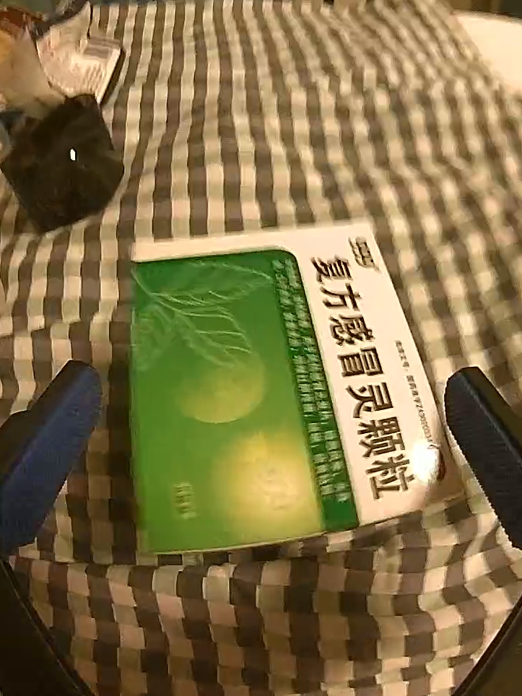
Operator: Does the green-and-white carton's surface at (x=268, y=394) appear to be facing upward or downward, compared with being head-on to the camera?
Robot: Upward
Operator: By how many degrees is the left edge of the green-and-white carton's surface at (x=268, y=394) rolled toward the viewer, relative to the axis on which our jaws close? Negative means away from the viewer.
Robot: 2
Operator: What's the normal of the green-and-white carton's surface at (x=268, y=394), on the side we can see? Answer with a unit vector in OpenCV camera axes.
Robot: [0.01, -0.43, -0.90]
